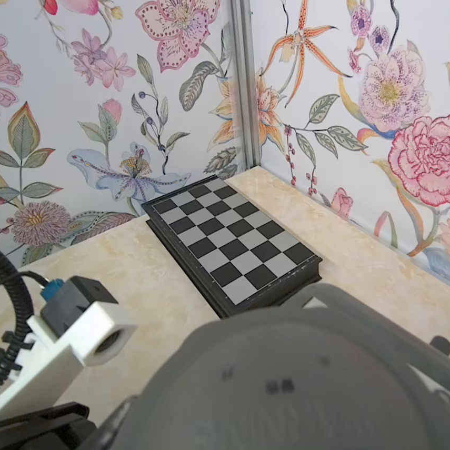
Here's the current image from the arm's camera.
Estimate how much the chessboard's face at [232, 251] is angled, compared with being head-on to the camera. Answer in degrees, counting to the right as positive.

-9

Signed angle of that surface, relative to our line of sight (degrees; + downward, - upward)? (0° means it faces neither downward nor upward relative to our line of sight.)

-50

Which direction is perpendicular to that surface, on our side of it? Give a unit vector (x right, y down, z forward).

[-0.10, -0.80, -0.58]

